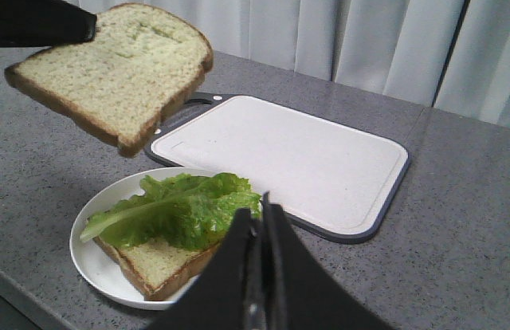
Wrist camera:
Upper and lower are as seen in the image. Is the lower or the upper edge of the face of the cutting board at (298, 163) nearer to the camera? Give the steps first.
Normal (right, down, forward): [0.07, -0.83, -0.56]
Result: lower
